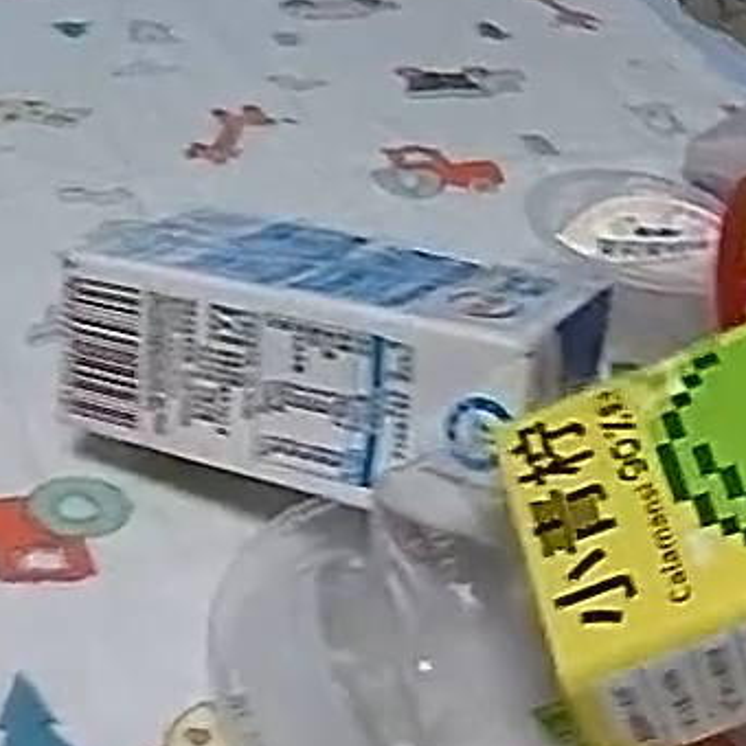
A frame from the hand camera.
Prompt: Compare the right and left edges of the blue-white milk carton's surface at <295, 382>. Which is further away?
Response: left

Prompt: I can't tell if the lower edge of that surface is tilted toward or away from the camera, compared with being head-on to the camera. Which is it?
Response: away

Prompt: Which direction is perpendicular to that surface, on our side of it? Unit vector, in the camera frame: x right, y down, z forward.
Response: x=-0.37, y=0.30, z=-0.88

